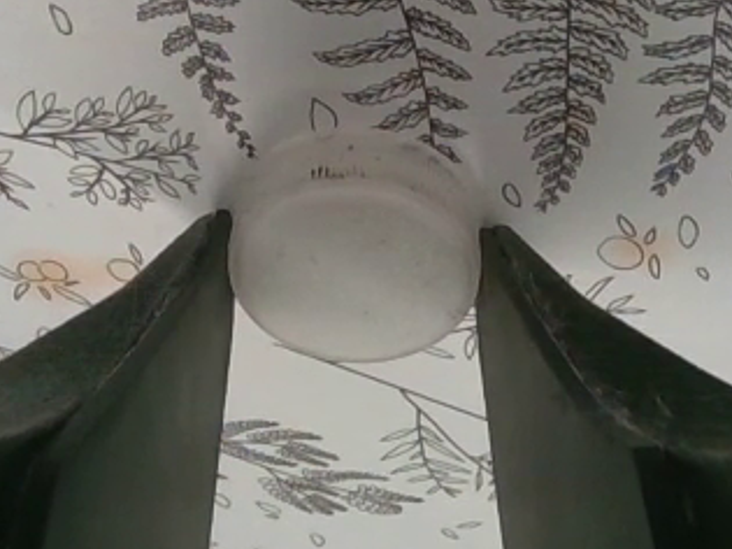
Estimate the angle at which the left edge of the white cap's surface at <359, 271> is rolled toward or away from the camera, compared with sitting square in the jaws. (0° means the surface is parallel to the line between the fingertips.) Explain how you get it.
Normal (right, down, forward): [0.00, 0.66, -0.75]
Line between the fingertips: [1.00, 0.01, 0.00]
Result: 0°

